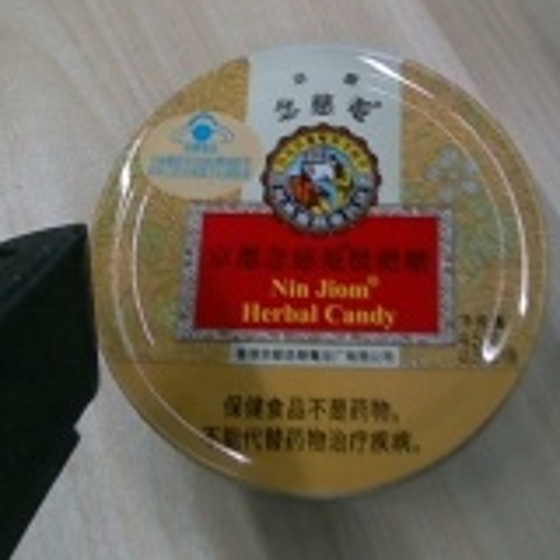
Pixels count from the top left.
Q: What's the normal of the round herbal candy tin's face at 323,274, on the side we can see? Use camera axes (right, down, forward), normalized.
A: [-0.09, -0.20, -0.98]
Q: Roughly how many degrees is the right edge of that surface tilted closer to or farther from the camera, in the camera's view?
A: Closer to the camera by 2°
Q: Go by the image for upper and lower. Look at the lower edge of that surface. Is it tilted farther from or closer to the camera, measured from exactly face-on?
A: Closer to the camera
